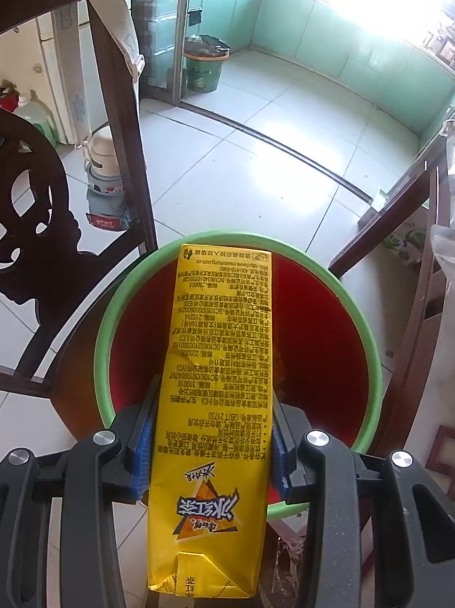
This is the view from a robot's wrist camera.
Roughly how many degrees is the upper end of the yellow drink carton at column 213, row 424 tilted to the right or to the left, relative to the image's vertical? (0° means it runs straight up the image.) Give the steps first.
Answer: Ends: upper column 226, row 246; lower column 198, row 597
Result: to the right by 5°
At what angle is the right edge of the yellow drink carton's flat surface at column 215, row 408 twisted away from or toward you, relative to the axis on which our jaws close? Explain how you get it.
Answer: Normal (right, down, forward): (0.06, -0.40, -0.91)
Line between the fingertips: (1.00, 0.01, 0.07)
Result: 0°
